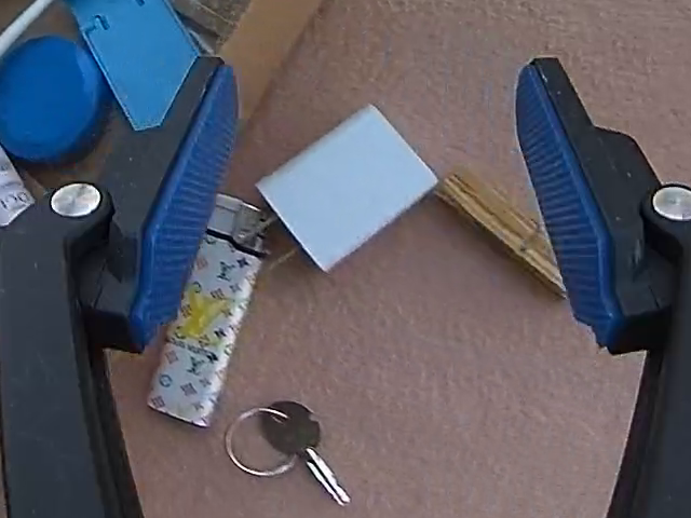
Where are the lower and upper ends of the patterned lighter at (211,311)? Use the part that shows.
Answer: (177,419) and (247,202)
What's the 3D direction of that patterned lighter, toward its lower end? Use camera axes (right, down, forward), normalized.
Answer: (-0.27, 0.96, -0.02)
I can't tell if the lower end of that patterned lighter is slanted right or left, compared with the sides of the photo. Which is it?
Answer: left
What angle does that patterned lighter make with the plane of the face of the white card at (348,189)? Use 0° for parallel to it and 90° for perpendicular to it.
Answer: 0°
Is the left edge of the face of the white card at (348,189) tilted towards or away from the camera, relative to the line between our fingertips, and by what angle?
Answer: 0°
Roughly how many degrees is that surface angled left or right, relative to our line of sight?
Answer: 2° left
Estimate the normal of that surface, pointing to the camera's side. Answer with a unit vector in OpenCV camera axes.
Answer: (-0.03, -0.04, -1.00)
